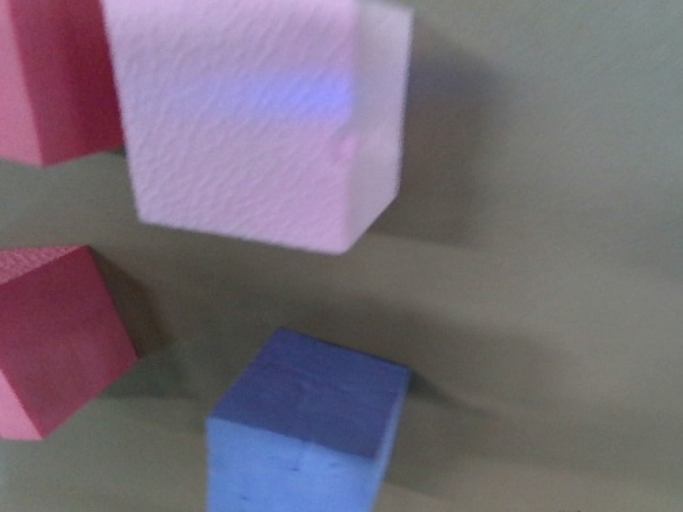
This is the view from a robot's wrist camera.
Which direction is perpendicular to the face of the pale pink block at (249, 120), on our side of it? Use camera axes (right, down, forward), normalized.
[-0.31, 0.39, -0.87]
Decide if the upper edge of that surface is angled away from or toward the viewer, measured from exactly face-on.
toward
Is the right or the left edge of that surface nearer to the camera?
right
